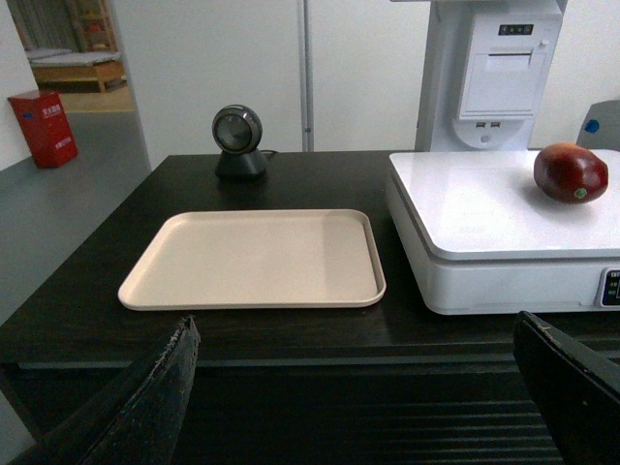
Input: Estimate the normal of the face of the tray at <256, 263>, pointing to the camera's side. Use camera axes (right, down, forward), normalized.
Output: [-0.04, -0.87, -0.50]
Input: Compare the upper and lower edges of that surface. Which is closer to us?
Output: the lower edge
